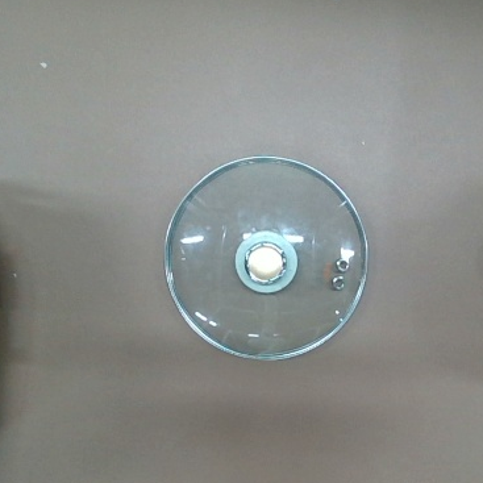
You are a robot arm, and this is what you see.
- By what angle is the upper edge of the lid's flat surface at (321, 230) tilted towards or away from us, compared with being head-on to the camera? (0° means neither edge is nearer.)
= 1 degree away from us.
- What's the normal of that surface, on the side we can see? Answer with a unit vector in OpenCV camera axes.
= x=-0.09, y=0.00, z=-1.00
